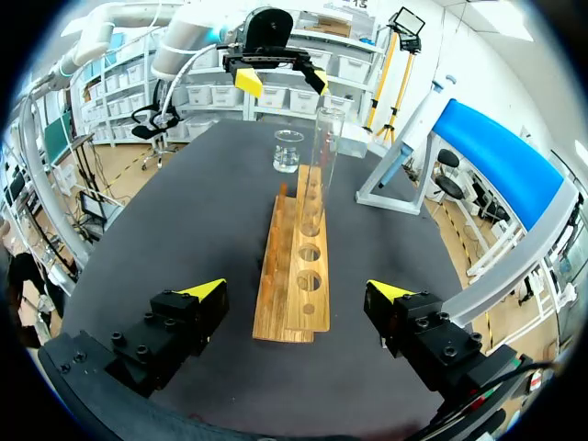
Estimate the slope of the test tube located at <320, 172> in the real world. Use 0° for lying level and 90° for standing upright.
88 degrees
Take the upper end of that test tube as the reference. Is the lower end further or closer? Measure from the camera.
further
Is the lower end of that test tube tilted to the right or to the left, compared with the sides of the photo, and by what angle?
left by 12 degrees
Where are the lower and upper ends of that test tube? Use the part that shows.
<306, 236> and <333, 108>
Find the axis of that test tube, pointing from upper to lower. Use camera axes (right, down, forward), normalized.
(-0.09, 0.69, 0.72)
